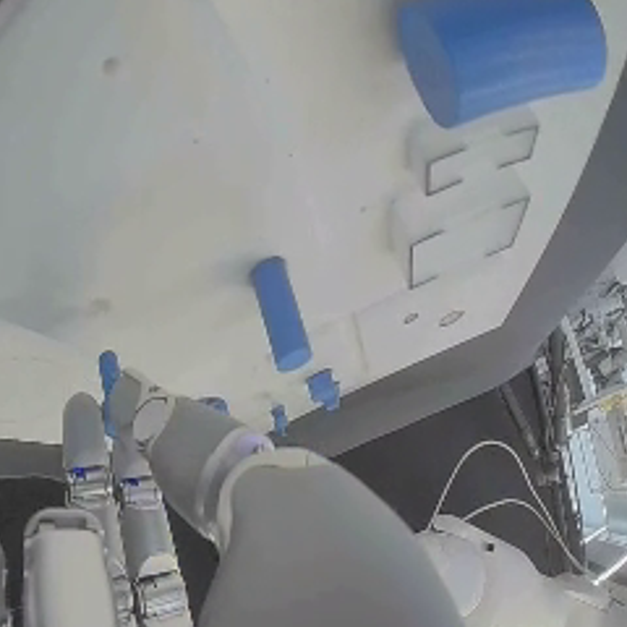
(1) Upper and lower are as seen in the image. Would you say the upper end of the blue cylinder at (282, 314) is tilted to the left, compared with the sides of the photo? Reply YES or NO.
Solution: YES
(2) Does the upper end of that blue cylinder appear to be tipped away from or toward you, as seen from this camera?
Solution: Away.
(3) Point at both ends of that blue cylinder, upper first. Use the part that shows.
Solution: (264, 261) and (299, 367)
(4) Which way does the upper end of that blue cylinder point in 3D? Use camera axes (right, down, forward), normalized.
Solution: x=-0.35, y=-0.80, z=0.48
